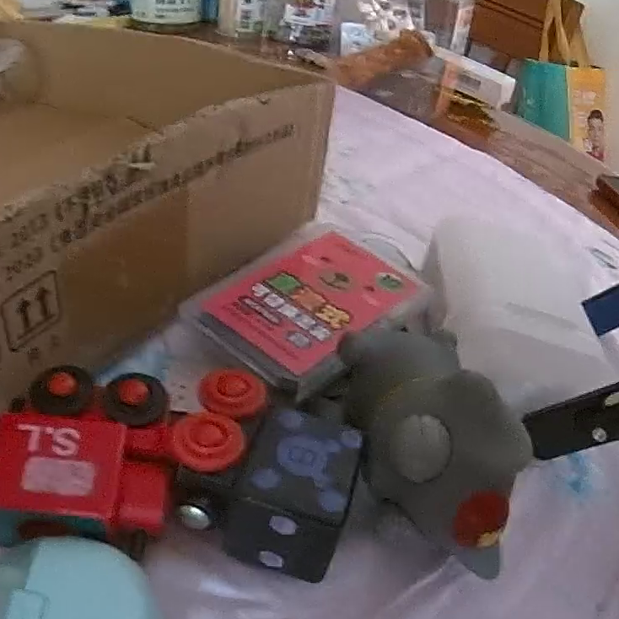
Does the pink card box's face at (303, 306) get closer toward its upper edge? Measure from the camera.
No
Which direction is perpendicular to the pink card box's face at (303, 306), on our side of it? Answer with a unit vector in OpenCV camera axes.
[0.18, -0.75, -0.64]
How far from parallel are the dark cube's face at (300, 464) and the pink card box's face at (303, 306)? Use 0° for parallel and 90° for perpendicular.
6°
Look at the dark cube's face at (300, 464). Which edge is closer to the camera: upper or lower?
Lower
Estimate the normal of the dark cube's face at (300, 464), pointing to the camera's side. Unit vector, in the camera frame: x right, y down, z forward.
[0.13, -0.82, -0.56]
